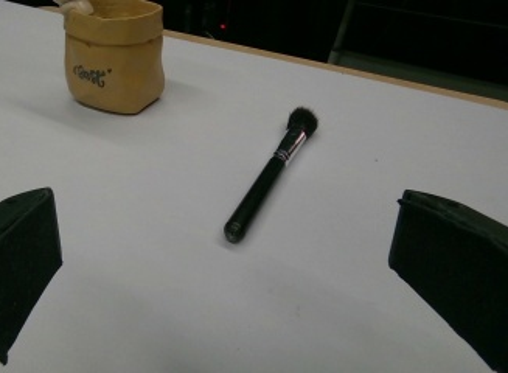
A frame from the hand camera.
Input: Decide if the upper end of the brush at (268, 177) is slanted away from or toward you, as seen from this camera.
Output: Away from me
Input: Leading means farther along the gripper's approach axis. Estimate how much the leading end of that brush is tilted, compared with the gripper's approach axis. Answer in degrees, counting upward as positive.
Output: 20
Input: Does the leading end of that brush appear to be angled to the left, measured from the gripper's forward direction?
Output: No
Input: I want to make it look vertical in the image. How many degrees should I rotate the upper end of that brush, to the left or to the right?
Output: Turn it to the left by 34°
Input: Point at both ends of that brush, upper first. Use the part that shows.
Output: (312, 111) and (226, 240)
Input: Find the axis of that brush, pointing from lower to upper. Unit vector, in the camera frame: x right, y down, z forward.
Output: [0.37, -0.53, 0.76]
